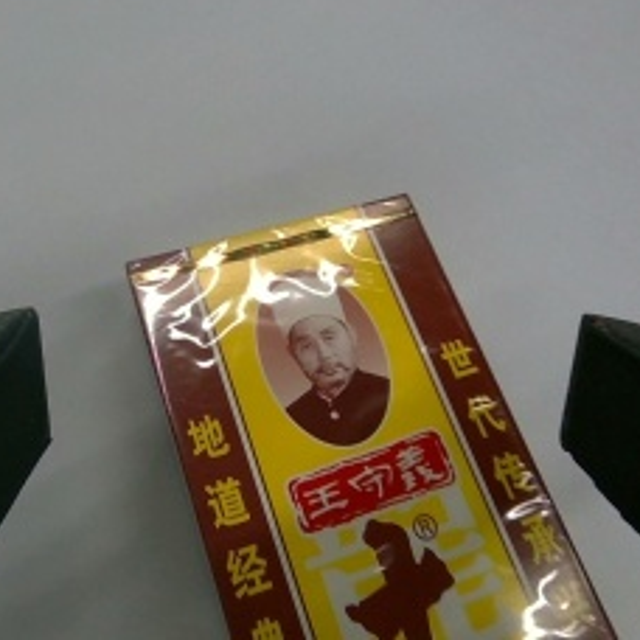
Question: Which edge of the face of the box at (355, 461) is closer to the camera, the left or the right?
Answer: the left edge

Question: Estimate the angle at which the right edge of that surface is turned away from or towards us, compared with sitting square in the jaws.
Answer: 5 degrees away from us

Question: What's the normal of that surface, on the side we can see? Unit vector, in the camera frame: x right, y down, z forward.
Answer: (0.20, -0.35, -0.92)

